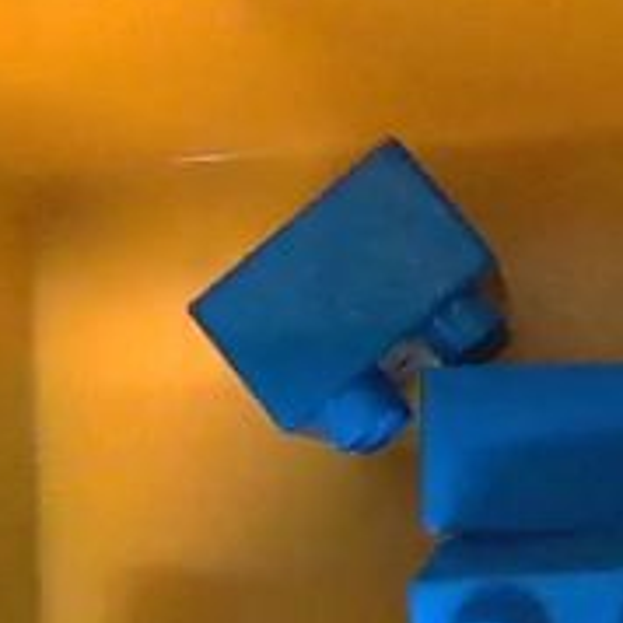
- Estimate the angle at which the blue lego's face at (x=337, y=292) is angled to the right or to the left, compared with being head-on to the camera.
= To the left by 12°.
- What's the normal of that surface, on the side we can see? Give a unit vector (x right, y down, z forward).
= x=-0.22, y=-0.12, z=-0.97
